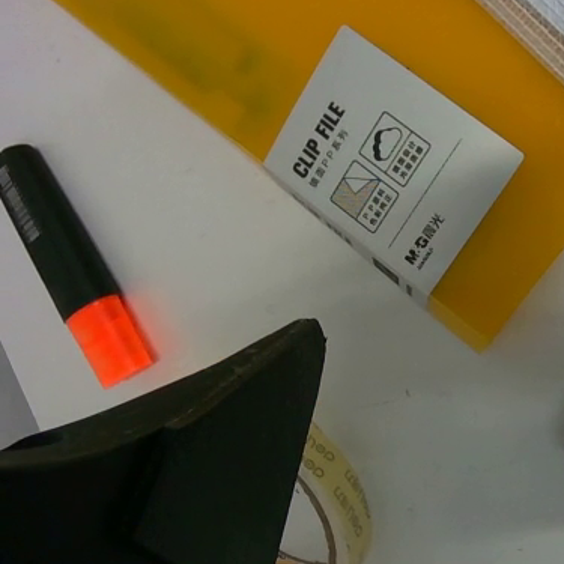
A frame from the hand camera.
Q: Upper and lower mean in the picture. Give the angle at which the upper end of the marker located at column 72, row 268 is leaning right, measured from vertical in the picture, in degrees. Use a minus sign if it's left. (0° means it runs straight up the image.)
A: -29
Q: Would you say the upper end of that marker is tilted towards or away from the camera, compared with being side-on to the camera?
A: away
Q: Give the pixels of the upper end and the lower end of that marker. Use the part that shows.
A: column 6, row 148 and column 132, row 376
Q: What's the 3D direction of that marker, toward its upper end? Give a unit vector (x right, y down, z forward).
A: x=-0.46, y=-0.88, z=0.12
